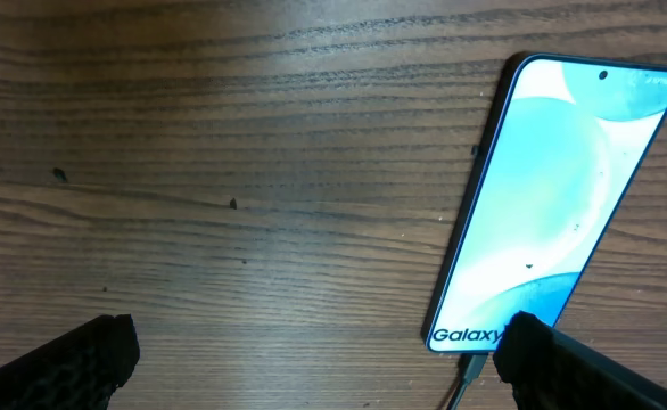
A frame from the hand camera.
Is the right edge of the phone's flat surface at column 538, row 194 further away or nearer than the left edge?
Further away

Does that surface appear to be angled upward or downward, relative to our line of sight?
Down

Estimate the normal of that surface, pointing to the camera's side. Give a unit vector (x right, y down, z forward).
(0.15, 0.45, -0.88)

